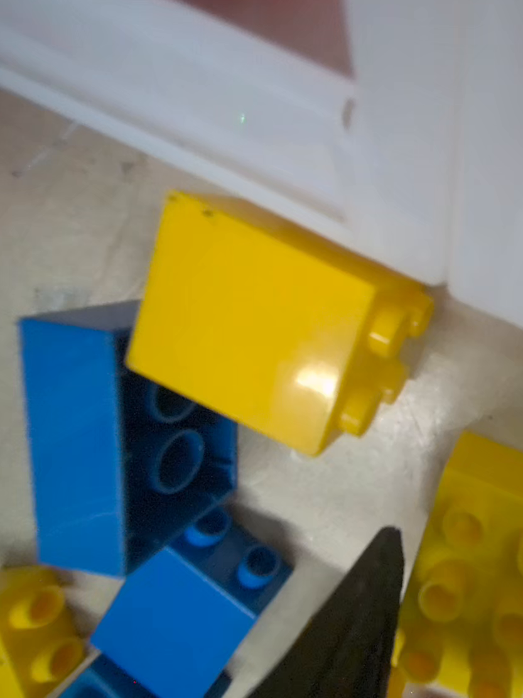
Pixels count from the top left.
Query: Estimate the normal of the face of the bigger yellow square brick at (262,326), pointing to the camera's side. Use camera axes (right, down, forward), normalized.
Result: [-0.57, 0.23, -0.79]
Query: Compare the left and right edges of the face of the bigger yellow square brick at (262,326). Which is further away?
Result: left
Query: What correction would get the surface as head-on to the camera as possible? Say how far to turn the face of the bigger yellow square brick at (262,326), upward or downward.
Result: turn it up by 13 degrees
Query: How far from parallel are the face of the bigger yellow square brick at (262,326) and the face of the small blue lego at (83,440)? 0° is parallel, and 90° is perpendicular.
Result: 1 degree
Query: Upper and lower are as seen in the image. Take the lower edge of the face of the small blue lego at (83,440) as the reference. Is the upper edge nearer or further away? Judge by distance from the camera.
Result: nearer
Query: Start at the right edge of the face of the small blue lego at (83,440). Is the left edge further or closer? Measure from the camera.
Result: further
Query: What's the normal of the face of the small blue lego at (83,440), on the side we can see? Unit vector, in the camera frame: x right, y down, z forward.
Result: [-0.56, 0.23, -0.80]
